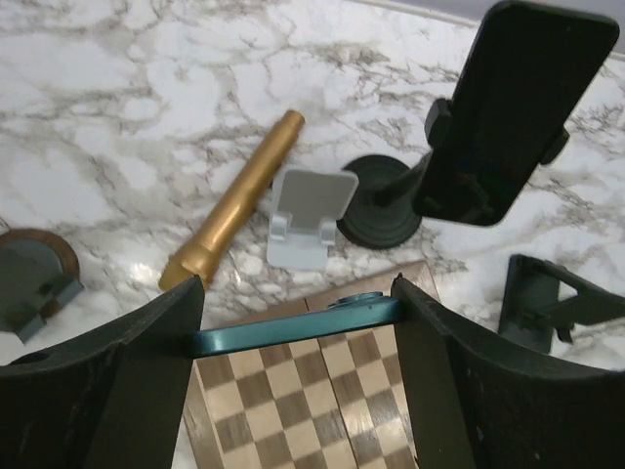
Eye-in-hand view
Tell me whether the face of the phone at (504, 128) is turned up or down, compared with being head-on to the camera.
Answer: Down
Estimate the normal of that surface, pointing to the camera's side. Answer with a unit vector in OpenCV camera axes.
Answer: (-0.12, 0.69, -0.71)
